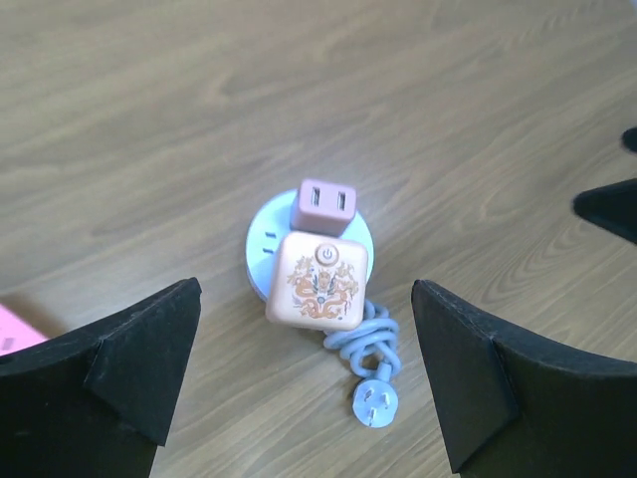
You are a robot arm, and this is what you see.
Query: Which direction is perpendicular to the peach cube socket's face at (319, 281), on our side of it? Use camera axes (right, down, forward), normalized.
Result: (0.21, -0.24, -0.95)
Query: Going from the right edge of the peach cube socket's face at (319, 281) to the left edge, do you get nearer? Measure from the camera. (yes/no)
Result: yes
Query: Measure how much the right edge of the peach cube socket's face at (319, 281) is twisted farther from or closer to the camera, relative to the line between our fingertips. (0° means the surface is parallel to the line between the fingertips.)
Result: farther from the camera by 13 degrees
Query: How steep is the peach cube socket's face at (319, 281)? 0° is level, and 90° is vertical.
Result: 3 degrees
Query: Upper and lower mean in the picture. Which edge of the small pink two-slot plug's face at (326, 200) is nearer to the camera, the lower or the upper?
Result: the lower edge
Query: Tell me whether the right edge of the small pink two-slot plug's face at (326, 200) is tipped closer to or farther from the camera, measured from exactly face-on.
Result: farther from the camera
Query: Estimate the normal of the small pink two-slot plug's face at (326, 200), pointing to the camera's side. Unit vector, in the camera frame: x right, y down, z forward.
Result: (0.19, -0.33, -0.92)
